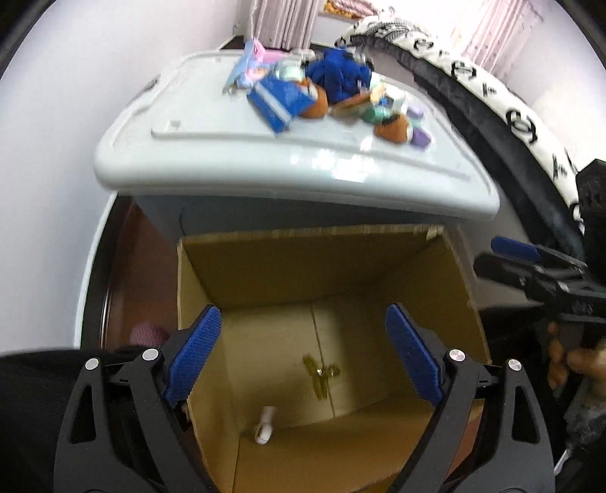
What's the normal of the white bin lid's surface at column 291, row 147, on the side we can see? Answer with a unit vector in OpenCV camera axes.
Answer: x=0.21, y=-0.48, z=-0.85
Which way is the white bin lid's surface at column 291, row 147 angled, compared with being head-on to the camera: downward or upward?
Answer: upward
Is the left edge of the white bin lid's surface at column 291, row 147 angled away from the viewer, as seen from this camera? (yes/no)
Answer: no
